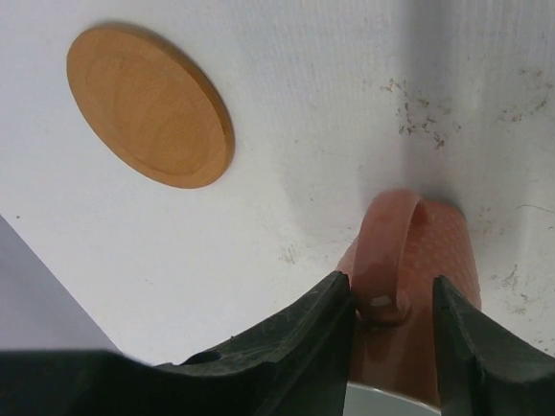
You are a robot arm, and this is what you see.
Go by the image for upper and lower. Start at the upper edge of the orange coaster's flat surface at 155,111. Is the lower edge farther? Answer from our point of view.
Yes
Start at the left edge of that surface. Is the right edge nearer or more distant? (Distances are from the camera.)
Nearer
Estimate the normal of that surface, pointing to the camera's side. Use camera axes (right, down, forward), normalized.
(-0.45, 0.60, -0.66)
